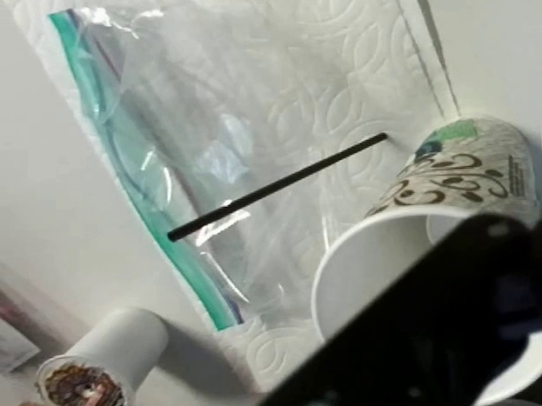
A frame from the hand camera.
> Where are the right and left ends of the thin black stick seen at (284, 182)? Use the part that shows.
(385, 134) and (168, 237)
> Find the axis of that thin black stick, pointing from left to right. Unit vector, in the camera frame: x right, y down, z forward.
(0.70, -0.37, 0.62)
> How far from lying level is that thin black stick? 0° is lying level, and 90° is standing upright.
67°
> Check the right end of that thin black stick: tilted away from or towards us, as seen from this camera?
Away
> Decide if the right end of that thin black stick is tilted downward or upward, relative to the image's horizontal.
Up
